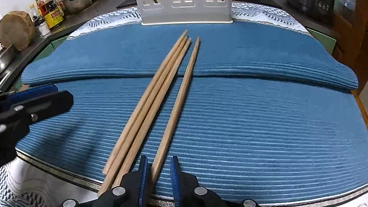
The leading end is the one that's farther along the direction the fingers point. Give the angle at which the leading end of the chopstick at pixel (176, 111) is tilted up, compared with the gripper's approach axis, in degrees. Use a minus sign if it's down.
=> 47
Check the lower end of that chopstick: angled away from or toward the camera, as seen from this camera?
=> Toward.
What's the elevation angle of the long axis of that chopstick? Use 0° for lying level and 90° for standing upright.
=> 4°.
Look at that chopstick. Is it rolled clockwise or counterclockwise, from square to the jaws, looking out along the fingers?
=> Clockwise.
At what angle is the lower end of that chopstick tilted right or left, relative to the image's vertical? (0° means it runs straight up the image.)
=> 19° left.
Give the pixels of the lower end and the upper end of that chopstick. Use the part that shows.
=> (149, 185) and (199, 37)
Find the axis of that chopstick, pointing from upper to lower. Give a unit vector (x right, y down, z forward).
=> (-0.24, 0.77, -0.58)
